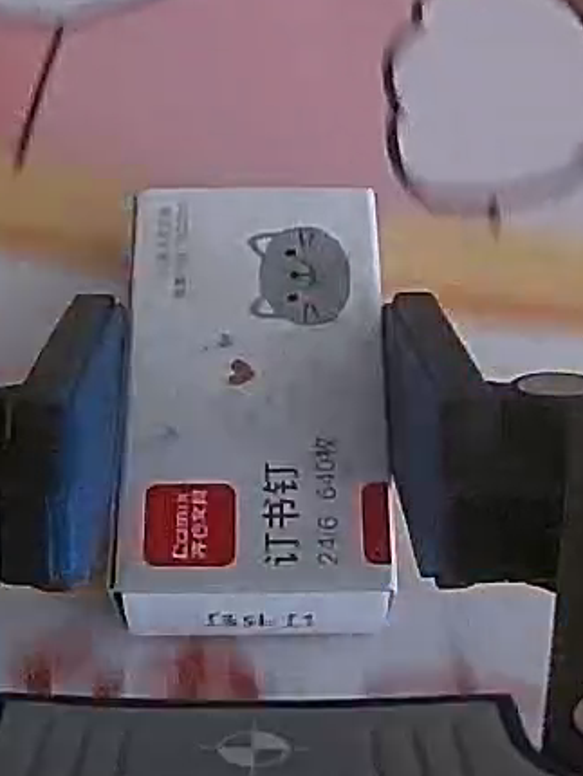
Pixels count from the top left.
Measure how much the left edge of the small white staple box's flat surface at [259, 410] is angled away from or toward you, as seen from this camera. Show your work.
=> Normal (right, down, forward): [0.04, -0.43, -0.90]
Result: 1° toward
